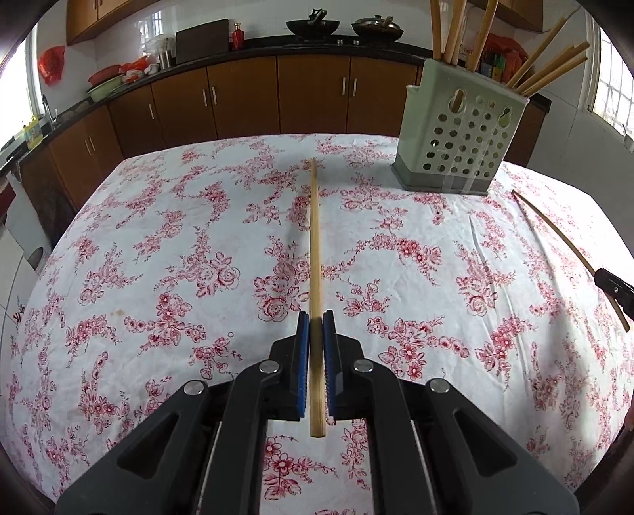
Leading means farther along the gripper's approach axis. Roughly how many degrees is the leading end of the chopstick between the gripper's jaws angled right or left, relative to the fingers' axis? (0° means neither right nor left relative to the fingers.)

Left by 1°.

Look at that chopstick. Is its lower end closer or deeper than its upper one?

Closer.

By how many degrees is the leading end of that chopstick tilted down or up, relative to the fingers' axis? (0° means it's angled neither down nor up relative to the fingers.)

Up by 33°.

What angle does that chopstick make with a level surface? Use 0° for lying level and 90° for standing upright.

2°.

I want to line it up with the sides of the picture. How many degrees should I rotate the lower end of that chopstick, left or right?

Turn it left by 1°.

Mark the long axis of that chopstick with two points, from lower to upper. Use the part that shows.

(318, 437) and (313, 158)

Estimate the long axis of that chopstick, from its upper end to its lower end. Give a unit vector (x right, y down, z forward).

(0.02, 0.75, -0.66)

